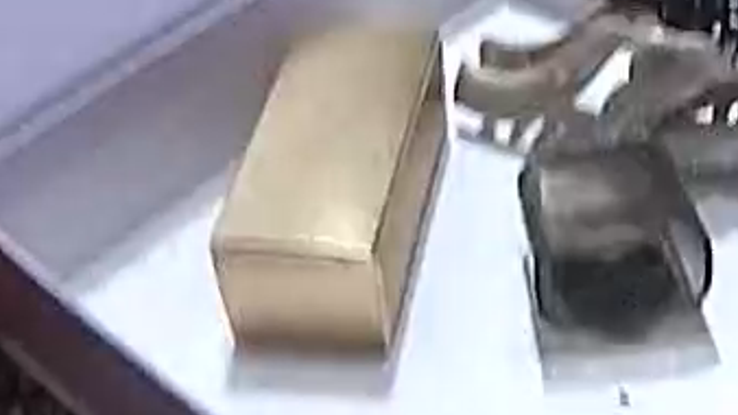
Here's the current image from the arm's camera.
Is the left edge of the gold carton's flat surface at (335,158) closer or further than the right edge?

Further.

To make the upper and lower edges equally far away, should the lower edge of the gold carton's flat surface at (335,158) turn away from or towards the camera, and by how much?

Turn it away from the camera by 50°.

